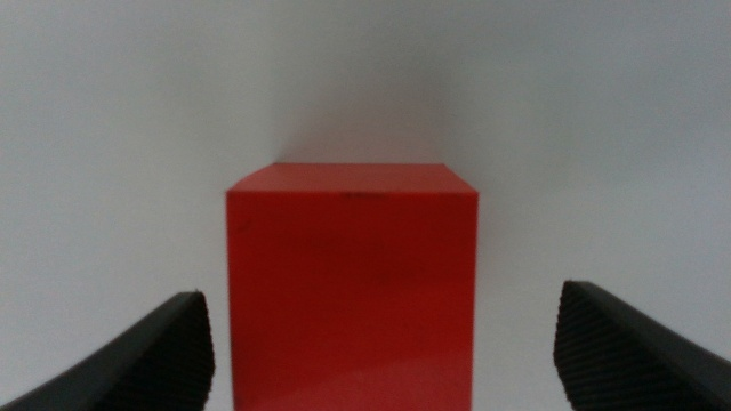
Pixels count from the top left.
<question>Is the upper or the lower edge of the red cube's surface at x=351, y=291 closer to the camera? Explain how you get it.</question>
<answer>Normal (right, down, forward): (0.05, 0.15, -0.99)
Result: upper</answer>
